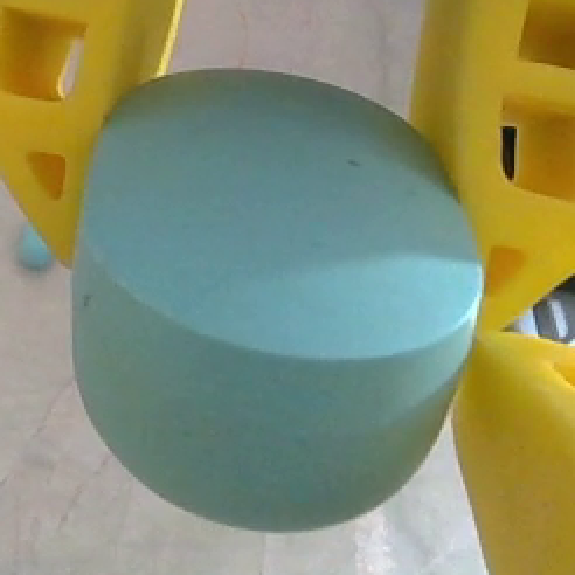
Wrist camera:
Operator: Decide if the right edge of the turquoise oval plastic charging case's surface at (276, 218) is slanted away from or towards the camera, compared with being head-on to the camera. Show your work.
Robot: Normal (right, down, forward): x=0.18, y=-0.73, z=-0.66
Result: away from the camera
